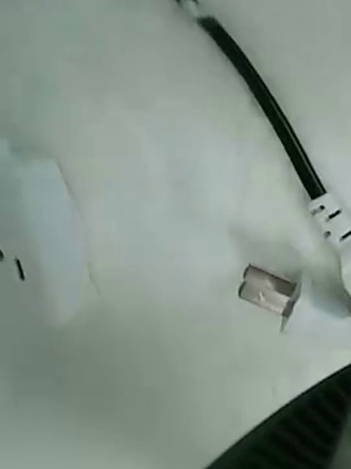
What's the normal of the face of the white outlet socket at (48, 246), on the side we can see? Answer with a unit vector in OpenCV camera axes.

[-0.41, 0.29, -0.86]

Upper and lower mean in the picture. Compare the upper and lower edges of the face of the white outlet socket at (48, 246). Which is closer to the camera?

Upper.

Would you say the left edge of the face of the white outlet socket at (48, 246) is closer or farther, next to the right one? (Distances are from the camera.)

Farther.

